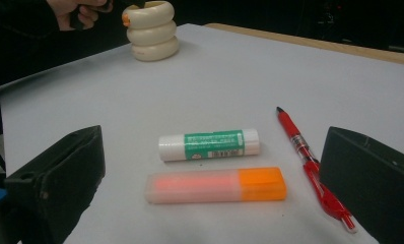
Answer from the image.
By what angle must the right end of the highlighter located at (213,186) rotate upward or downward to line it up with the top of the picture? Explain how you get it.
Ends: right (285,183); left (145,189)
Result: Turn it 2° down

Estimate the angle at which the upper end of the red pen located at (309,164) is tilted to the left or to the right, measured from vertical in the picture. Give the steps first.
Ends: upper (279,106); lower (345,234)
Result: 27° left

